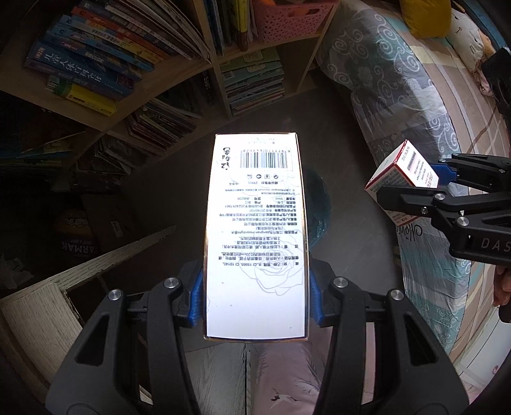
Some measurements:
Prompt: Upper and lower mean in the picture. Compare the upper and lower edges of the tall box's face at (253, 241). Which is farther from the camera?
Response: Upper

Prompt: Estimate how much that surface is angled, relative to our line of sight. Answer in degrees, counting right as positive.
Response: -1

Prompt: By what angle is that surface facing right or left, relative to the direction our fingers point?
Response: 2° left

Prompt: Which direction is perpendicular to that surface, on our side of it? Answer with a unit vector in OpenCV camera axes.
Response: (-0.01, -0.33, -0.94)

